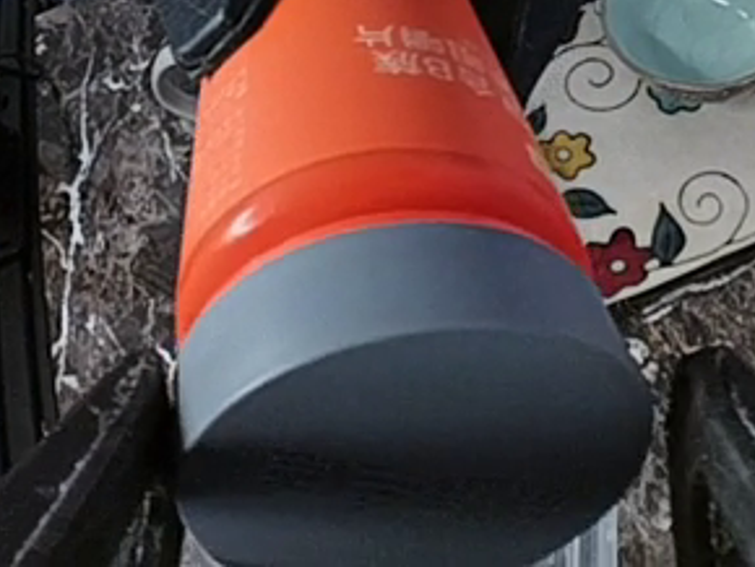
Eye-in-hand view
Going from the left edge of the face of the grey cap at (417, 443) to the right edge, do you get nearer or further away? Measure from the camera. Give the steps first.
Normal (right, down, forward): (0.12, 0.61, -0.78)
Result: further away

